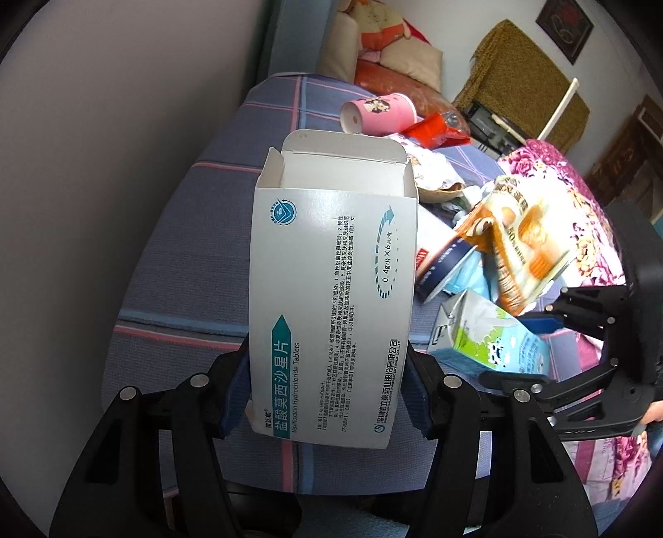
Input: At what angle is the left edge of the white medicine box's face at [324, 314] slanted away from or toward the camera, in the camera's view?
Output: 7° away.
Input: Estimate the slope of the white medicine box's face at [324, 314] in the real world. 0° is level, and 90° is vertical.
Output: 41°.
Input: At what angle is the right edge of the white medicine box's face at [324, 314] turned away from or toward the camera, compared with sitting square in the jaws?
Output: 8° toward.
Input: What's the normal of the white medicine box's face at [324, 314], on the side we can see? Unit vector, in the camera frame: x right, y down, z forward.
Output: [-0.09, 0.06, -0.99]
